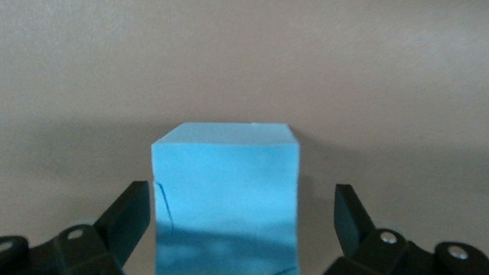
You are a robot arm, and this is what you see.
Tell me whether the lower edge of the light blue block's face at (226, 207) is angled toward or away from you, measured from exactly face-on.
Away.
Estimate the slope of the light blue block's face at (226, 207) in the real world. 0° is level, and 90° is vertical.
2 degrees.
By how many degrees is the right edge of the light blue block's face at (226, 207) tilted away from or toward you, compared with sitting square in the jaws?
Away by 1 degree.
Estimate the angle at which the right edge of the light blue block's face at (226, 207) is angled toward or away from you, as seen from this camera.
Toward by 5 degrees.
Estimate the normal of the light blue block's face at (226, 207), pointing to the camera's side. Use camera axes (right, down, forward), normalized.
[-0.03, 0.19, -0.98]
